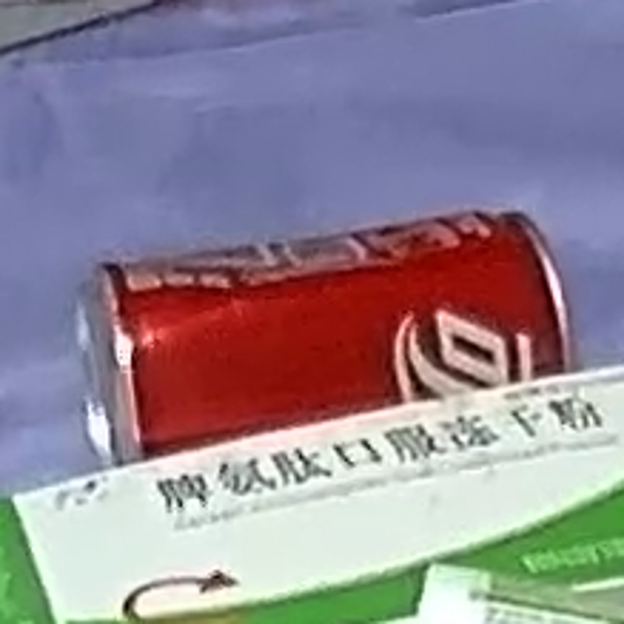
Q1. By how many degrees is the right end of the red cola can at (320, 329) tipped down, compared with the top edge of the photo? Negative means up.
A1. -11

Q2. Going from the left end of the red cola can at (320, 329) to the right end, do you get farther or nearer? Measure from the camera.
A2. farther

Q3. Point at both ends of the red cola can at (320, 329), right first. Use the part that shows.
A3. (560, 288) and (82, 379)

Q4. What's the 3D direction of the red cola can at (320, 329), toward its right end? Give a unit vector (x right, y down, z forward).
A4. (0.97, -0.19, 0.17)

